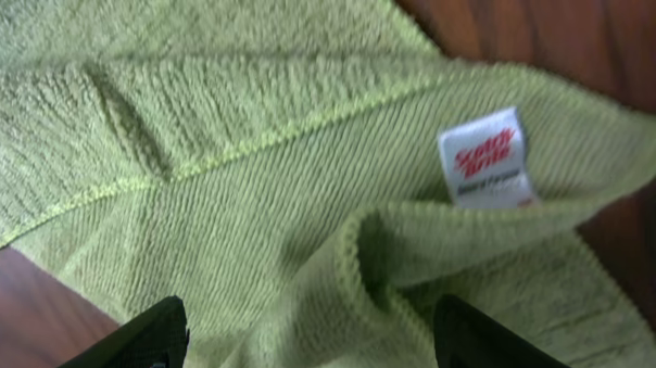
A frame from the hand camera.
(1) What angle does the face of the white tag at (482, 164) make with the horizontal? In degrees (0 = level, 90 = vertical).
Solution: 4°
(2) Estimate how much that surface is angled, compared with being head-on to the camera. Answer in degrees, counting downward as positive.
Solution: 16
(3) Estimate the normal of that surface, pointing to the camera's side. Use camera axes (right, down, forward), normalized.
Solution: [-0.07, 0.31, -0.95]
